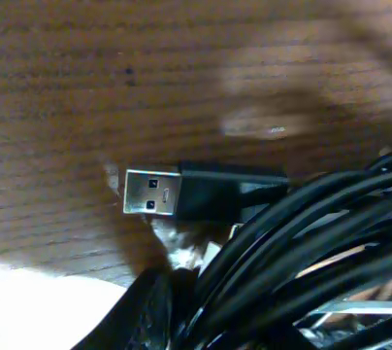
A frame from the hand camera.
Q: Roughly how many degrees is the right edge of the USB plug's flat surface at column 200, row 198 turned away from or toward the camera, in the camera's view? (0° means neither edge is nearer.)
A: 7 deg away
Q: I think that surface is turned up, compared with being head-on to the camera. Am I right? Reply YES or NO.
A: NO
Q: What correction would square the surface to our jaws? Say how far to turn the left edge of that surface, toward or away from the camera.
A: Turn it 5 deg away from the camera
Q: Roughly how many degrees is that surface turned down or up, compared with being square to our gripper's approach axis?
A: 2 deg down
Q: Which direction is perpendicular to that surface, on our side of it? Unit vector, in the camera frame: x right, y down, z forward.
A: (0.08, 0.47, -0.88)
